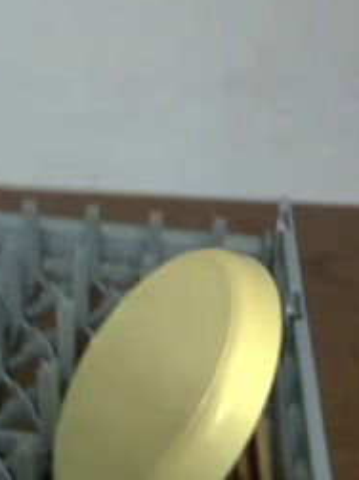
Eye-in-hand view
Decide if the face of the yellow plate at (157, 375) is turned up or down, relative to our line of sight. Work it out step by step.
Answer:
Normal (right, down, forward): x=-0.71, y=-0.57, z=-0.42
Result: Up.
